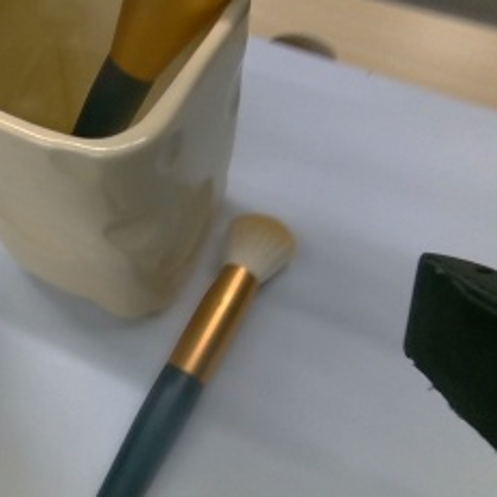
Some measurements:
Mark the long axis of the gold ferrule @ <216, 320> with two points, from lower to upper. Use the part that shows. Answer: <187, 373> and <245, 268>
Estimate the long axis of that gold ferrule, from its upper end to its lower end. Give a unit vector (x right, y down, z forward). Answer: (-0.44, 0.81, -0.39)
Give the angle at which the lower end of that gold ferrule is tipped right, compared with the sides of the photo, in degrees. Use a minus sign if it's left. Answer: -29
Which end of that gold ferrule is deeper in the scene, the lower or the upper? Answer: upper
